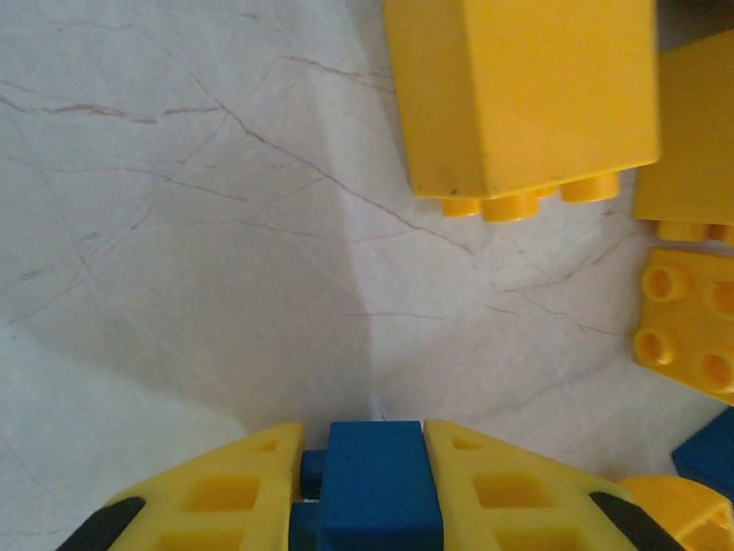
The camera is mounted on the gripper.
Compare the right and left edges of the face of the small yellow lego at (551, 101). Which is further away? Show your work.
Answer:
Normal (right, down, forward): [0.25, 0.19, -0.95]
Result: right
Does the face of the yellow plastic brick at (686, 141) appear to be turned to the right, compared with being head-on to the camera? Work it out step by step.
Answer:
Normal (right, down, forward): [-0.95, 0.03, -0.32]
Result: no
